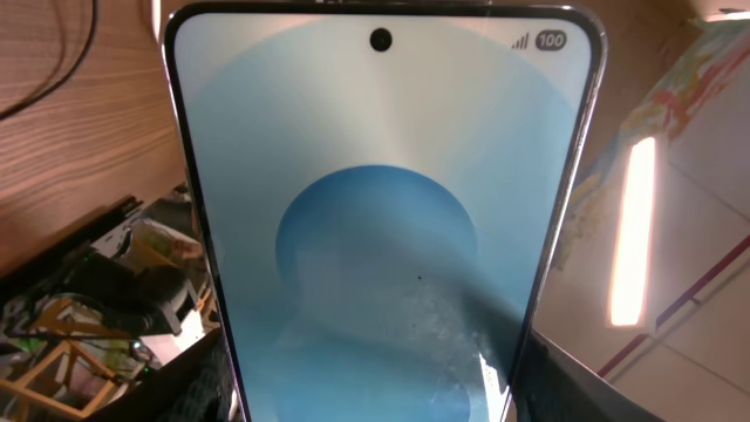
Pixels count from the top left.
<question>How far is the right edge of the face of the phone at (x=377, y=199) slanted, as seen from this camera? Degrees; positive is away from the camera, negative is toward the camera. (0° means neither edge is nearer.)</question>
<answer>-2</answer>
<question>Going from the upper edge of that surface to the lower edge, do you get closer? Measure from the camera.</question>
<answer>Nope.</answer>
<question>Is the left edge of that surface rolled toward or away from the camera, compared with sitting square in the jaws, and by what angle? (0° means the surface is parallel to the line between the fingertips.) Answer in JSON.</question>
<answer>{"direction": "away", "degrees": 2}</answer>
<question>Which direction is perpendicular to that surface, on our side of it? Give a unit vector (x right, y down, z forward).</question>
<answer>[-0.04, 0.40, -0.92]</answer>
